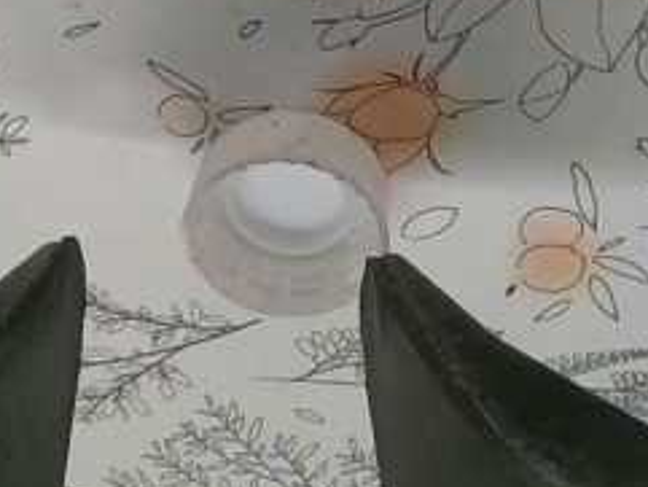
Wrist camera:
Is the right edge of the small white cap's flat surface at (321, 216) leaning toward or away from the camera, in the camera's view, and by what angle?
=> 7° away
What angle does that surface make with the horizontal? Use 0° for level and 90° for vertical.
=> 17°
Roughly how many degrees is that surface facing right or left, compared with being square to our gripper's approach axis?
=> 2° right
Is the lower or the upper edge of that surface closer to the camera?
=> upper
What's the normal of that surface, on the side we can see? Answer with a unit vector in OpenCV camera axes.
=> [0.11, 0.43, -0.90]
